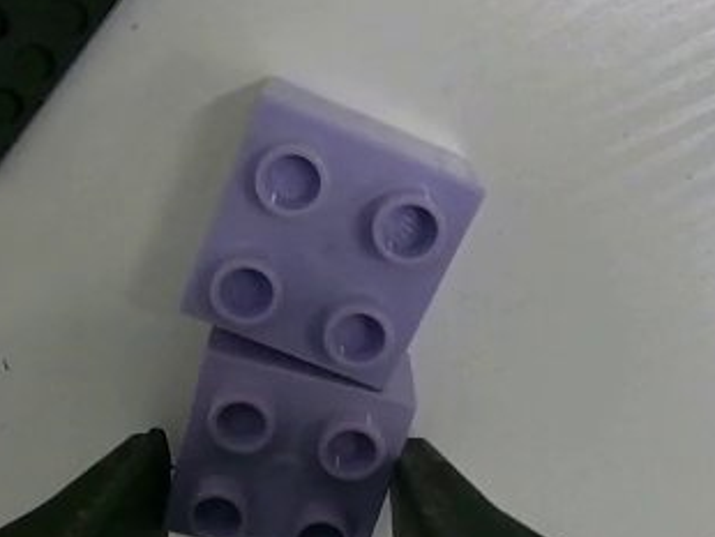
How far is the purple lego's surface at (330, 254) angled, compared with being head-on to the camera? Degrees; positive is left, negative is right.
-2

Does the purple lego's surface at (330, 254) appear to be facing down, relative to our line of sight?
yes

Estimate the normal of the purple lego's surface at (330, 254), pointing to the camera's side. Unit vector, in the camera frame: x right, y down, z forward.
x=0.07, y=0.25, z=-0.97

